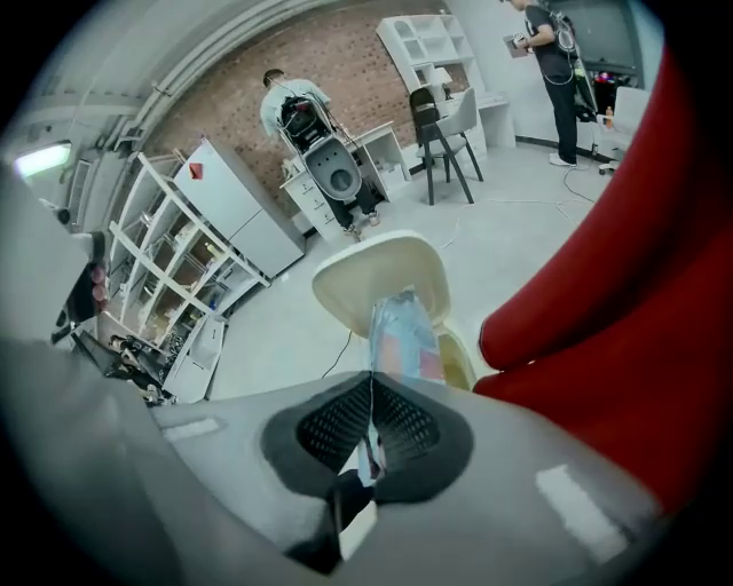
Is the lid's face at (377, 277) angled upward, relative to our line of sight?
No.
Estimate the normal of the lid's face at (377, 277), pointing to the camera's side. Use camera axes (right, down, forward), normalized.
(0.03, 0.76, -0.65)
